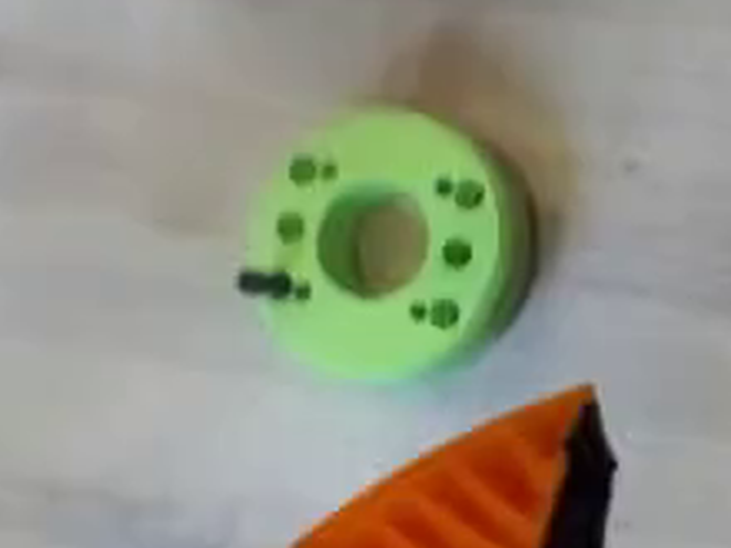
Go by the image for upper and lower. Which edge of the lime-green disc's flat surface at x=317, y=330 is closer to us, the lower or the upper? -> Lower.
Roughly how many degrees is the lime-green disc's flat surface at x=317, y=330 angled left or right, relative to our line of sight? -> 33 deg left.
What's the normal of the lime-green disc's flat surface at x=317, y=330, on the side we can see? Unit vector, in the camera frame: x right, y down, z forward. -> (-0.51, -0.21, -0.84)
